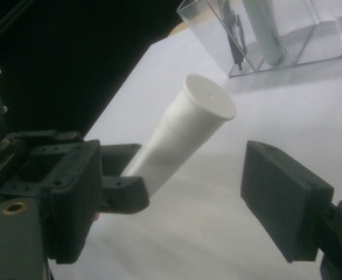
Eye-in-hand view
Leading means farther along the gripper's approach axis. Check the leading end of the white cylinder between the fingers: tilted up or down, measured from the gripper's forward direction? down
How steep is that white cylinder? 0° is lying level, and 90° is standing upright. 19 degrees
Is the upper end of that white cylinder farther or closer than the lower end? closer
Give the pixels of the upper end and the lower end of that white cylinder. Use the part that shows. [222, 88] and [134, 185]
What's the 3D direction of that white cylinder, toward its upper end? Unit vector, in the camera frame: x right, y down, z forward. [0.53, -0.60, -0.60]
